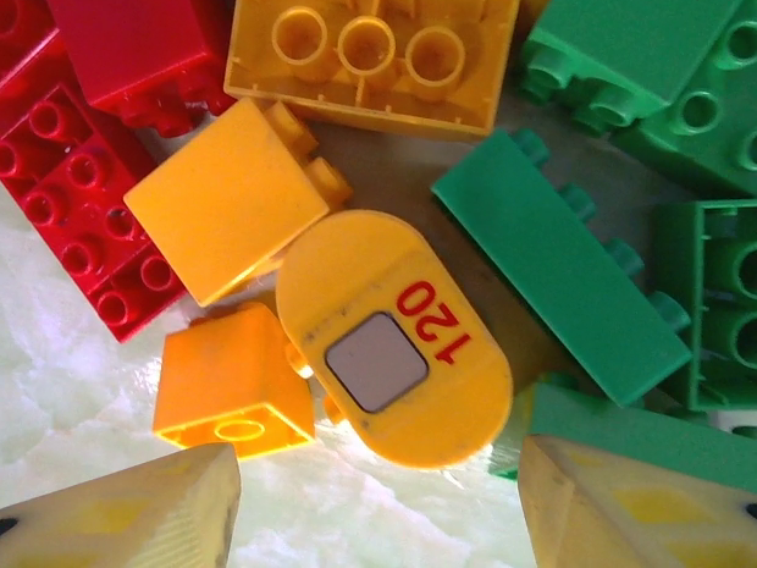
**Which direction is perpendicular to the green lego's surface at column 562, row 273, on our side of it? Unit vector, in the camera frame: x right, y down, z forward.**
(-0.09, 0.12, -0.99)

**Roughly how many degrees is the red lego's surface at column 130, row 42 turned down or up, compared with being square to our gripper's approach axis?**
Up by 18 degrees

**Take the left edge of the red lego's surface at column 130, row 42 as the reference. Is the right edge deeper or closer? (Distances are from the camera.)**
Closer

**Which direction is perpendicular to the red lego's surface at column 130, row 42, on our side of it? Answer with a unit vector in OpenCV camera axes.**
(-0.10, 0.13, -0.99)

